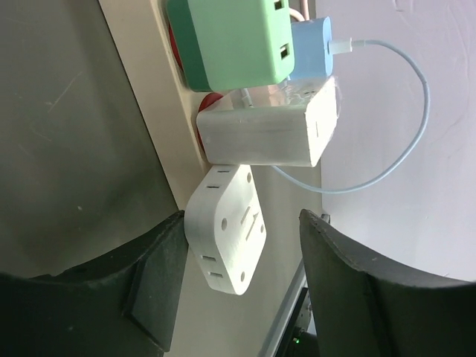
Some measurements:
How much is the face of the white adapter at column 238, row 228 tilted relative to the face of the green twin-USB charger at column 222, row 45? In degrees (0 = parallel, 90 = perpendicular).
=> 89 degrees
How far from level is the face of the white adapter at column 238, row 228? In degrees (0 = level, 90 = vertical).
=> 1 degree
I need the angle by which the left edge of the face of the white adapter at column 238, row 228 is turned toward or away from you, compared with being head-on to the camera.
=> 64 degrees toward me
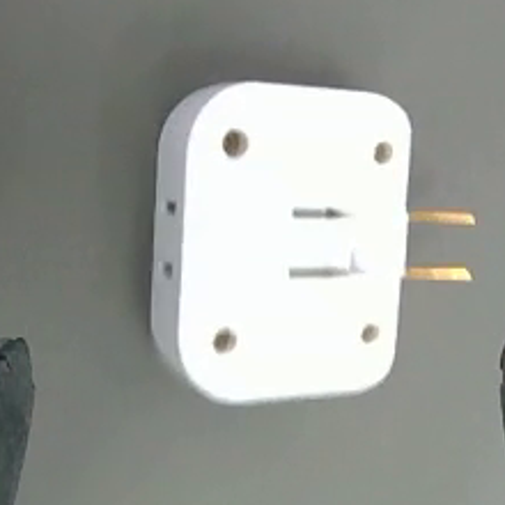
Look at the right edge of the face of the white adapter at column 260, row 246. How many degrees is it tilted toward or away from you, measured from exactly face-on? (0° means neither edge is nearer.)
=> 29 degrees away from me
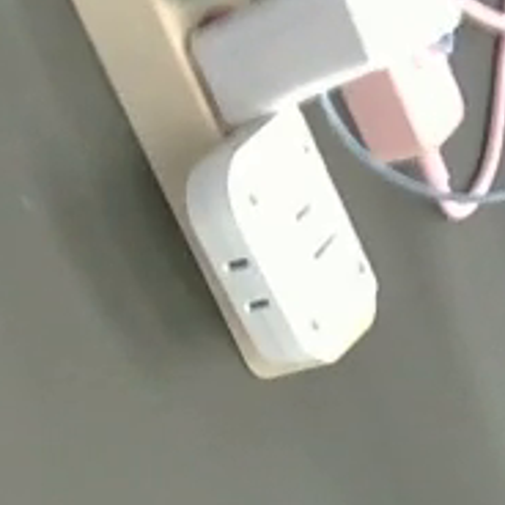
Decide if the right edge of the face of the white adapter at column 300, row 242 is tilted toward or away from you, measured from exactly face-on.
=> Away from me
